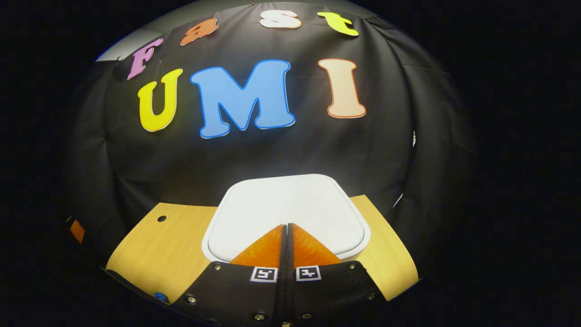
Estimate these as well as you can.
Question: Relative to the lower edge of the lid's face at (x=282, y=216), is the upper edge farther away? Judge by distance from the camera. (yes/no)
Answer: yes

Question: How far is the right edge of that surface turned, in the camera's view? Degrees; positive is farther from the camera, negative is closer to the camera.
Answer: -6

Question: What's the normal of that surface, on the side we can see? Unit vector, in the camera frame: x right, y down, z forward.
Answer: (-0.05, -0.93, -0.37)

